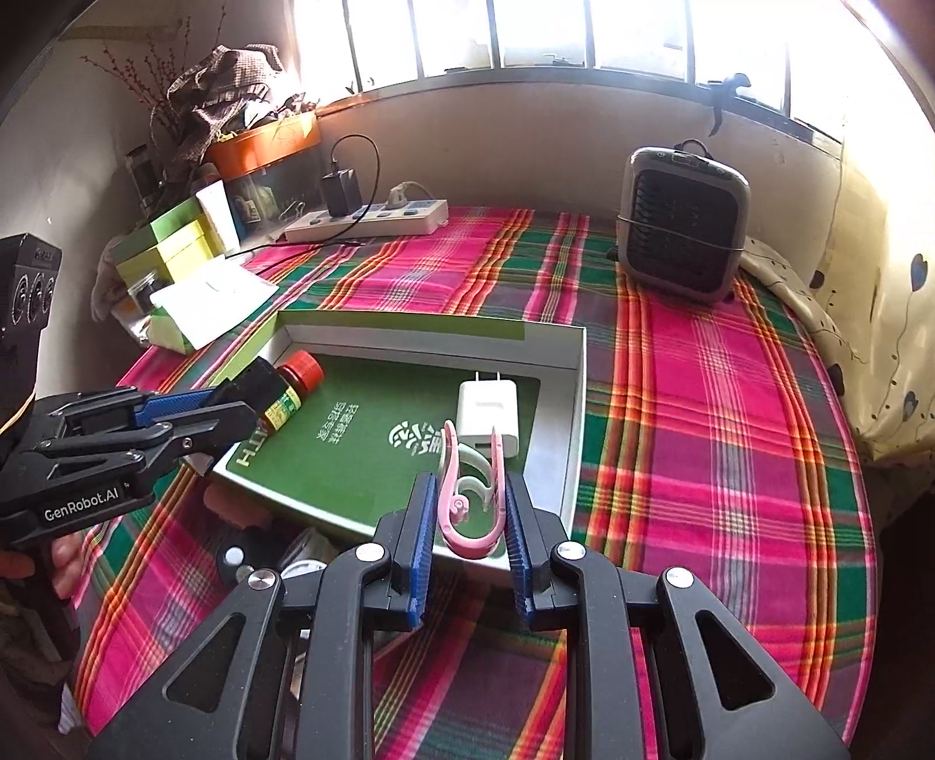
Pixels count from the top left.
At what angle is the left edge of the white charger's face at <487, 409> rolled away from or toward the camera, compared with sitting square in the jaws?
away by 5°
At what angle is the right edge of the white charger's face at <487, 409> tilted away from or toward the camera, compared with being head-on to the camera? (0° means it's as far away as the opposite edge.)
toward by 3°
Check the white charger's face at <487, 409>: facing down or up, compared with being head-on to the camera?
up
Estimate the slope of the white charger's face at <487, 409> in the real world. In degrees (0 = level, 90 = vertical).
1°
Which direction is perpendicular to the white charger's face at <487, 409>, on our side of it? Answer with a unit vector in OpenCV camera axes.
(-0.08, -0.71, -0.70)
